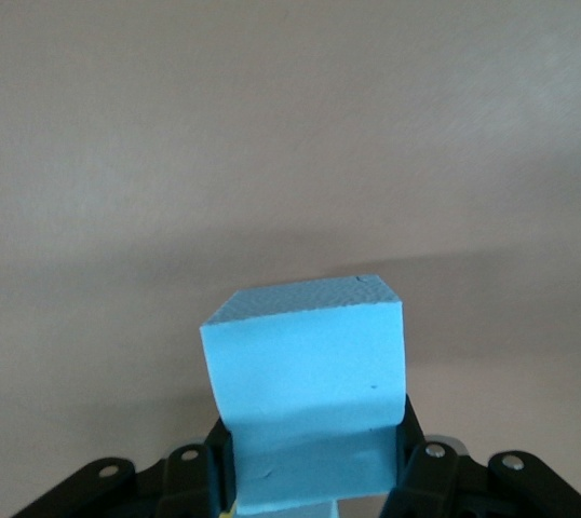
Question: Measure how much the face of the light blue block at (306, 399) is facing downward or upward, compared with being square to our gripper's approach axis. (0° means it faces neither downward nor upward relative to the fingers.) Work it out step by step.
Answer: Normal (right, down, forward): x=-0.10, y=0.17, z=-0.98
Fingers: x=0.13, y=-0.11, z=0.99
Result: down by 3°

